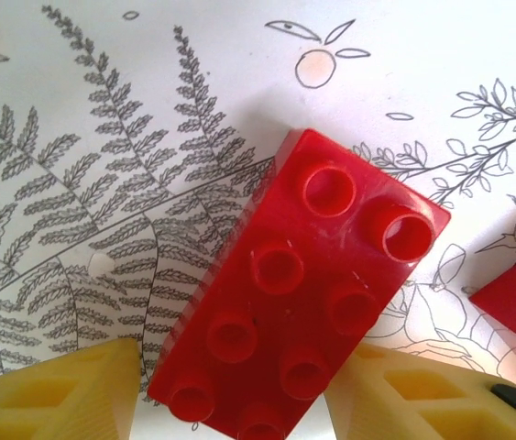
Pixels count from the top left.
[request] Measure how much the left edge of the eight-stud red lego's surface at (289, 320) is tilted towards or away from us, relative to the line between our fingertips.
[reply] 4 deg away.
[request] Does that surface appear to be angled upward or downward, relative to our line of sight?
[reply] Down.
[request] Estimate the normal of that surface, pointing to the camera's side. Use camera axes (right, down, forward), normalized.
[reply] [0.00, 0.25, -0.97]
